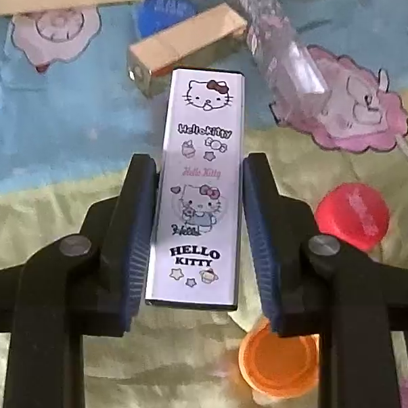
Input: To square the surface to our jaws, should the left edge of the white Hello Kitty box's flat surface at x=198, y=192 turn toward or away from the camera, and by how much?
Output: turn it away from the camera by 6°
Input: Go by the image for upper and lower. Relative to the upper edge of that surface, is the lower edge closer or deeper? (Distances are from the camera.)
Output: closer
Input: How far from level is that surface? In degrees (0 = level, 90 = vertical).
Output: 9°
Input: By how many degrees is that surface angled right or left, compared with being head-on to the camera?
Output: right by 7°
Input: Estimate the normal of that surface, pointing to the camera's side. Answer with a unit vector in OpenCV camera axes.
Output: (0.12, -0.25, -0.96)
